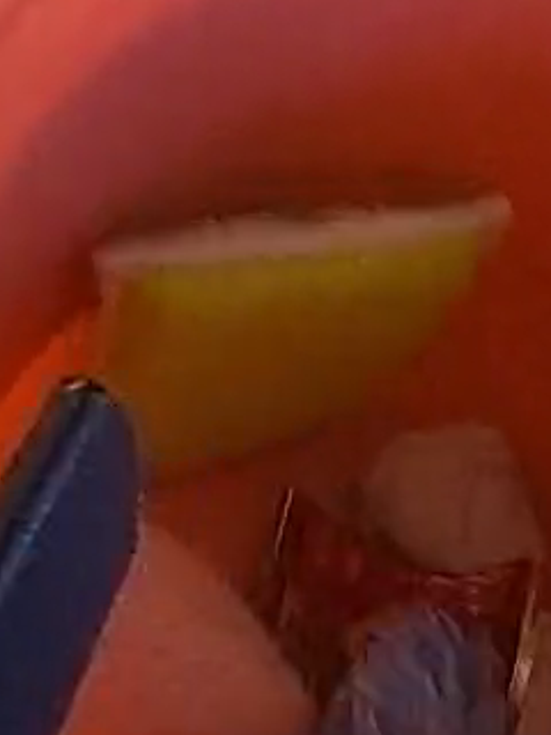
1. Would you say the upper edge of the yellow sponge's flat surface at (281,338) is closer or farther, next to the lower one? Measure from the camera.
closer
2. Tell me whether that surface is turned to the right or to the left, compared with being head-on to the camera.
to the right
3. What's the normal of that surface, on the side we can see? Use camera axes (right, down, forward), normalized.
(0.37, 0.83, -0.42)
